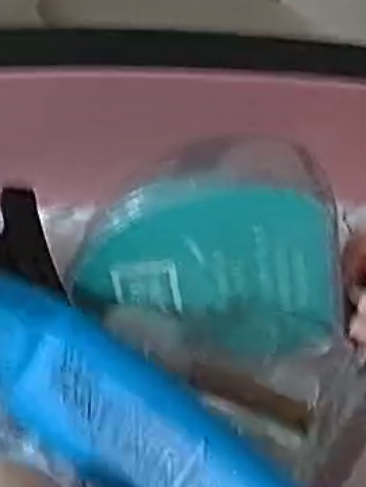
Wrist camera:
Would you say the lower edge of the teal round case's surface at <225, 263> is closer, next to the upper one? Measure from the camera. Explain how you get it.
Normal (right, down, forward): [-0.07, 0.35, -0.94]
Result: No.
